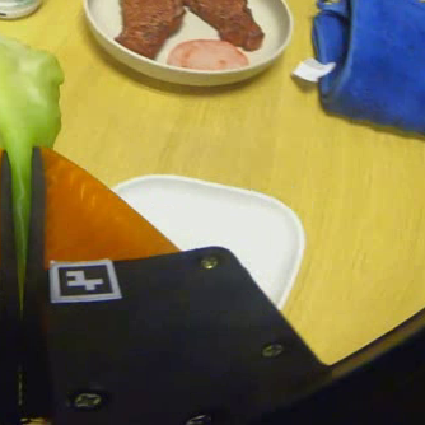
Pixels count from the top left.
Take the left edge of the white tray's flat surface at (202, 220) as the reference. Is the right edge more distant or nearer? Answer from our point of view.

more distant

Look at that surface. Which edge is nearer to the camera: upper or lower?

the lower edge

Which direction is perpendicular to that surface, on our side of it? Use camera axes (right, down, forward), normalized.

(0.36, -0.38, -0.85)

